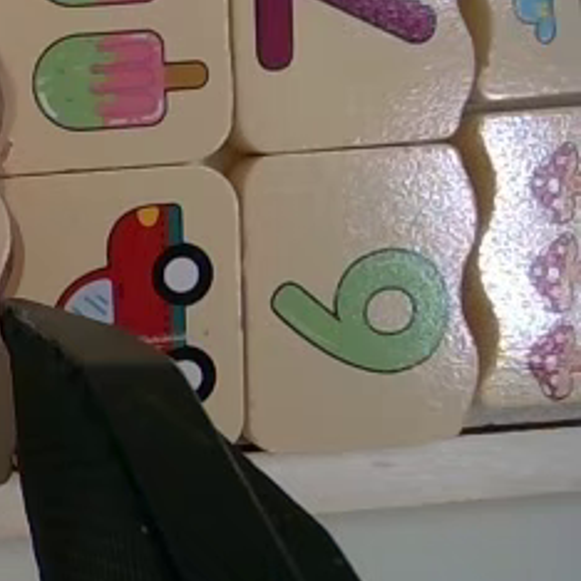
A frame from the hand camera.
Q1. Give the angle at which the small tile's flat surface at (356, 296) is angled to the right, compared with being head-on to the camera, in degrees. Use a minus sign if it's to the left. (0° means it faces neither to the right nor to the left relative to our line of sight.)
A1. 30

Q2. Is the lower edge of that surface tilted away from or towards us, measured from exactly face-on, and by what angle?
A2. Away by 9 degrees

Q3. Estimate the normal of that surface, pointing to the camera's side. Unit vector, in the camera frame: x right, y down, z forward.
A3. x=0.46, y=0.14, z=-0.88

